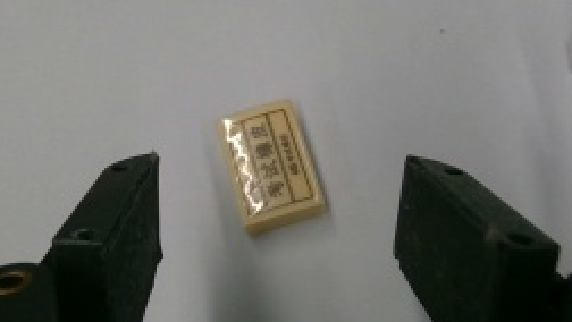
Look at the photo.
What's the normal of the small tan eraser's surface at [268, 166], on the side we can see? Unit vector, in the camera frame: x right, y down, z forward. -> (-0.05, -0.31, -0.95)
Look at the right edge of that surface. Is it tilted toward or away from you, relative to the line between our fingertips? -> toward me
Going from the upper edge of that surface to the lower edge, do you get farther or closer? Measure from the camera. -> closer
